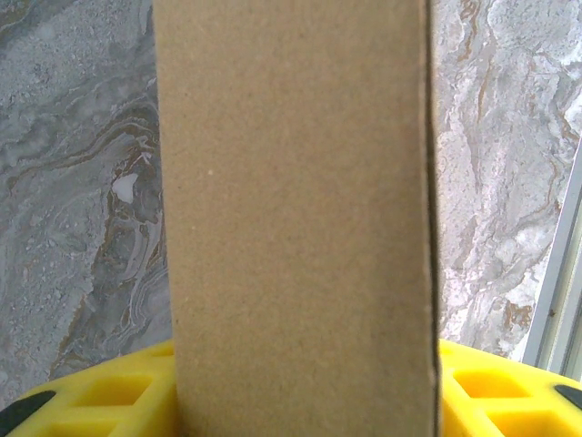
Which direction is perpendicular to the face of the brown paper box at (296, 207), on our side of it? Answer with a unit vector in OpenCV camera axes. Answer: x=-0.18, y=0.12, z=-0.98
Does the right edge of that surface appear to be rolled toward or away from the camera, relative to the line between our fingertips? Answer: toward
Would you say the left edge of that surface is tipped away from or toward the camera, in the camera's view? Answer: away
